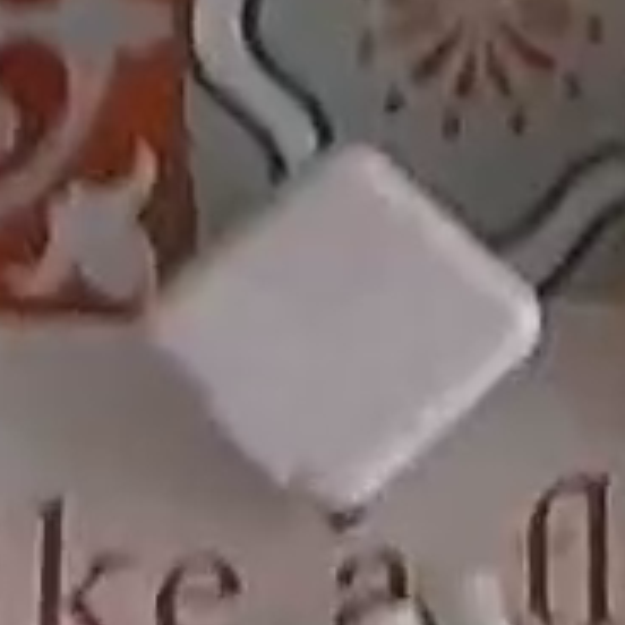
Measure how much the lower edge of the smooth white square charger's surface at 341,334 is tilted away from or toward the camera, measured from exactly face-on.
4 degrees toward the camera
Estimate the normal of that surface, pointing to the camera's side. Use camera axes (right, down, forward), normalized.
(0.03, -0.08, -1.00)
